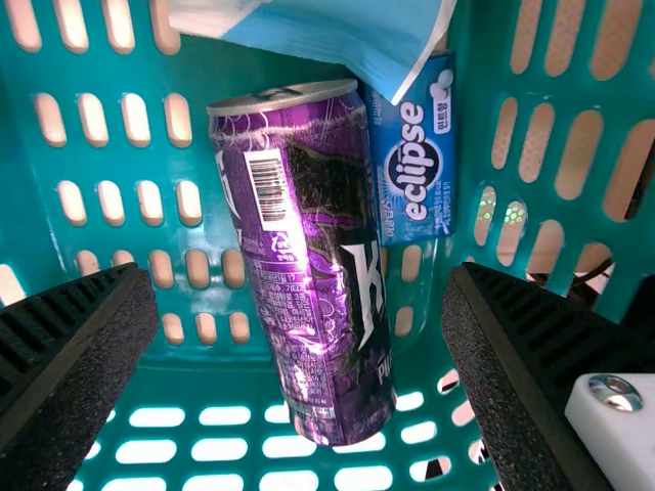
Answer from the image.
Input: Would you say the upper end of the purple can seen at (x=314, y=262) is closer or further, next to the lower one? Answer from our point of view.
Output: Closer.
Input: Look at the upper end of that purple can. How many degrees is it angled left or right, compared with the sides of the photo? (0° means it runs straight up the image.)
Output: 11 deg left.
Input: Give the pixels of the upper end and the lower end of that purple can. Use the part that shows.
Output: (x=280, y=87) and (x=349, y=444)
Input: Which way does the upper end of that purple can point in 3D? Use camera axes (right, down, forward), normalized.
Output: (-0.16, -0.89, -0.42)
